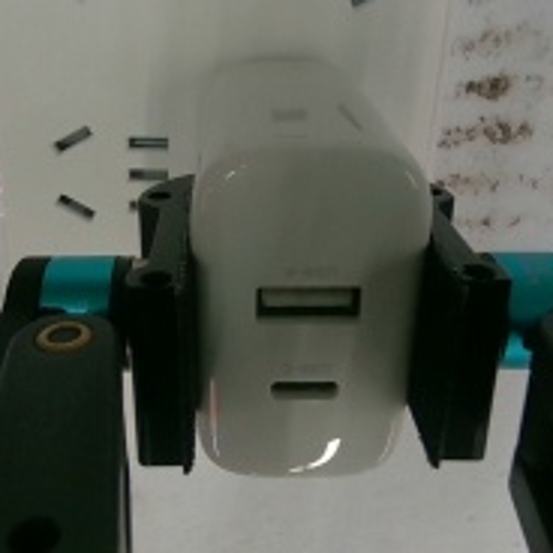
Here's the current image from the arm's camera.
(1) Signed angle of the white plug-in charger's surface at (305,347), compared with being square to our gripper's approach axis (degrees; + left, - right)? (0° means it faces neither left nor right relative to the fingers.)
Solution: -2
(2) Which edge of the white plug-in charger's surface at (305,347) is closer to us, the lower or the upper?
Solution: the upper edge
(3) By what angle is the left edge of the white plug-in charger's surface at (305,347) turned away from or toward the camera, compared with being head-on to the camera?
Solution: 10° toward the camera
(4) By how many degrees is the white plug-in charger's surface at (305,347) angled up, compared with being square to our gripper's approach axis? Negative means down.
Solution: -2
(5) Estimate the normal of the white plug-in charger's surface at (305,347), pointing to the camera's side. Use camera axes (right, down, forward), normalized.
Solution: (0.12, 0.45, -0.89)
